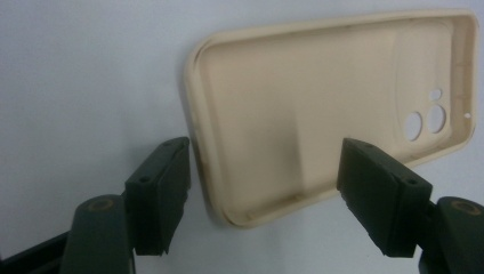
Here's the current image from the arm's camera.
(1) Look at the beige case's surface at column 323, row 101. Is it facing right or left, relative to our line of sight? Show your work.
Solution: Normal (right, down, forward): [0.33, 0.13, -0.94]
Result: right
